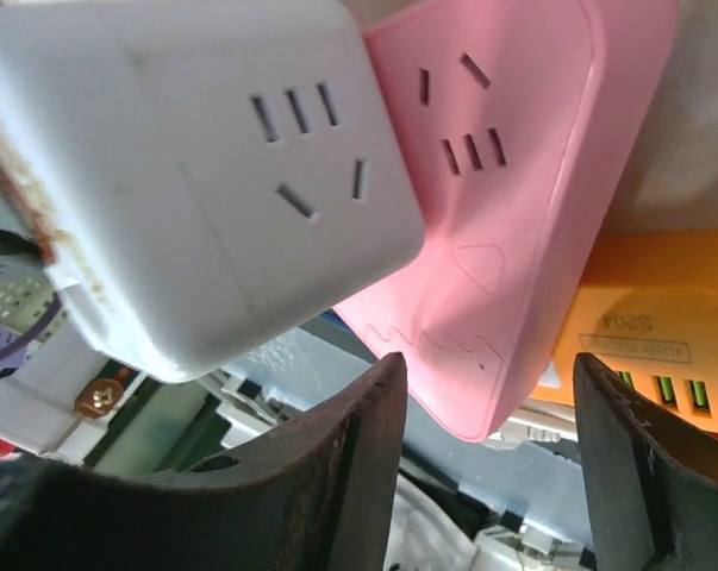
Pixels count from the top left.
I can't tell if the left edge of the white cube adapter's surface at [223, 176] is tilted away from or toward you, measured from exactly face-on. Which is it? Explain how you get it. Normal (right, down, forward): (0.59, 0.02, -0.81)
Result: Toward me.
